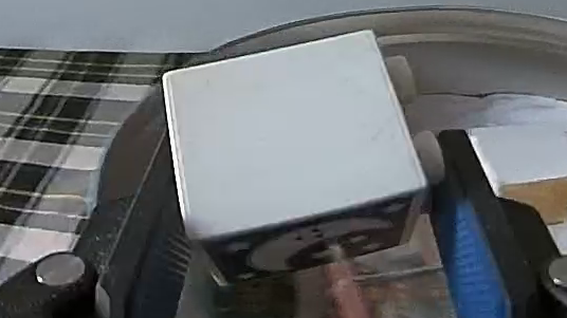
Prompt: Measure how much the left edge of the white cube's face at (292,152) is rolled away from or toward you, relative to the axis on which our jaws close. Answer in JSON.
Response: {"direction": "away", "degrees": 2}

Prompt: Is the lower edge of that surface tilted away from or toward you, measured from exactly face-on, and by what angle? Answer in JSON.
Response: {"direction": "toward", "degrees": 24}

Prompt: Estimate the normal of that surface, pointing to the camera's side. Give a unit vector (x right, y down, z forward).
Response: [-0.07, -0.40, -0.91]

